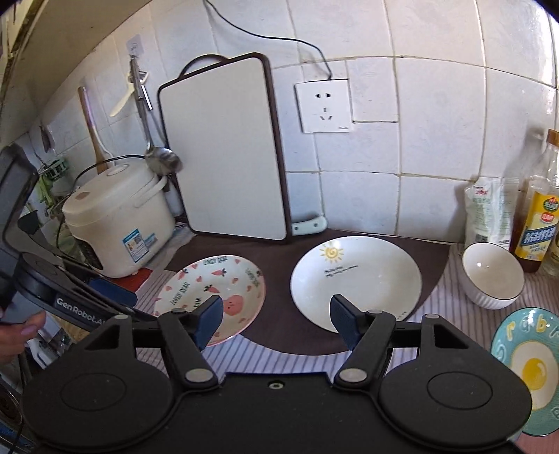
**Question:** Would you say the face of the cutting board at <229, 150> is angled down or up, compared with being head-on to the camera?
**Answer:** down

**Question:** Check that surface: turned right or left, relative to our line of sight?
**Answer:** left

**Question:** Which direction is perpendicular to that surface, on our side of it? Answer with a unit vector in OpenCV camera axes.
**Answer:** x=-0.42, y=0.45, z=-0.79

